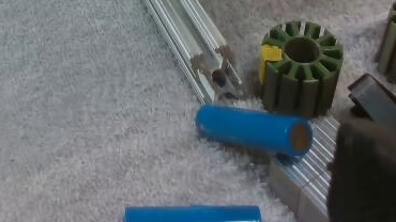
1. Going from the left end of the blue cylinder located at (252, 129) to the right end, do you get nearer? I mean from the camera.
Yes
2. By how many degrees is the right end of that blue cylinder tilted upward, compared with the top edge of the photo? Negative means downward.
-11
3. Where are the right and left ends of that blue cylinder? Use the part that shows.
(312, 140) and (195, 119)
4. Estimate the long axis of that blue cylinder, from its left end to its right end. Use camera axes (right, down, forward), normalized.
x=0.73, y=0.11, z=-0.68
